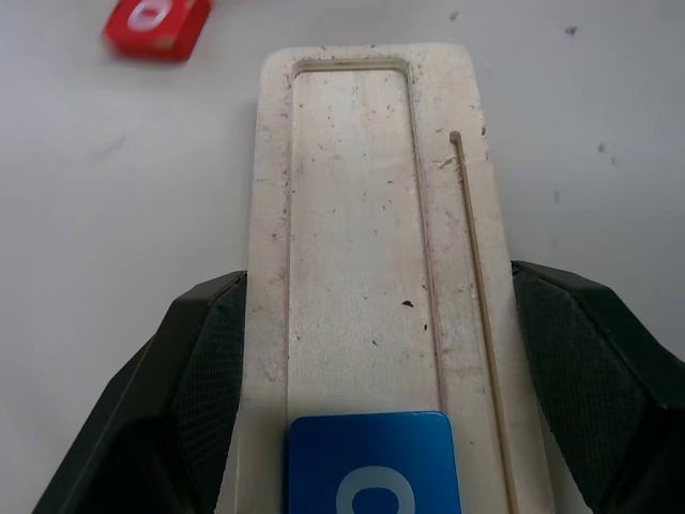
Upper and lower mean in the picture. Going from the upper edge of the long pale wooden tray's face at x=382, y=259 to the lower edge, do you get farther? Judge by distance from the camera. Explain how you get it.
Normal (right, down, forward): x=-0.04, y=-0.36, z=-0.93
Result: nope
